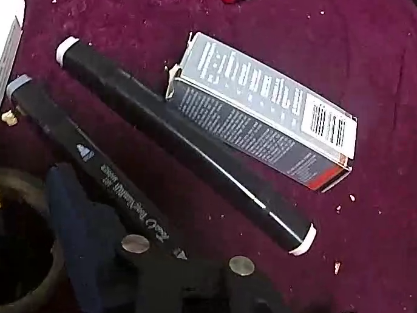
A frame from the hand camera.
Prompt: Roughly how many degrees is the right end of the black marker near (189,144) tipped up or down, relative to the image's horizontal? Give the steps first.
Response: Ends: right (308,248); left (59,45)
Result: 39 degrees down

